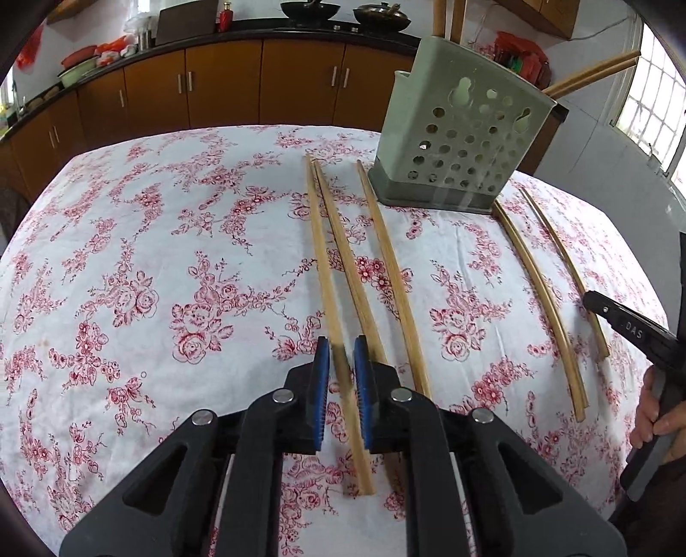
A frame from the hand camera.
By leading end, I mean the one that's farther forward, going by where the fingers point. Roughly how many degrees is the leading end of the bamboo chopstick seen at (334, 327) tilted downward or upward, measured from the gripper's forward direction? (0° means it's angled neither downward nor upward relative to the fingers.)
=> up by 40°
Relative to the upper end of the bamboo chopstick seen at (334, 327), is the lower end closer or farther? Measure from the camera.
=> closer
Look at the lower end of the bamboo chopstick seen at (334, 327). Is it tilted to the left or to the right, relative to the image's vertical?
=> right
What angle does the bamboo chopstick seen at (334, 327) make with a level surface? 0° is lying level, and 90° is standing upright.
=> 0°
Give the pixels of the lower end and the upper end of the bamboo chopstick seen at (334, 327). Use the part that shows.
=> (367, 495) and (305, 155)
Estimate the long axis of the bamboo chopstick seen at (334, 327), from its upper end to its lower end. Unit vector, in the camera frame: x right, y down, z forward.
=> [0.18, 0.81, -0.56]
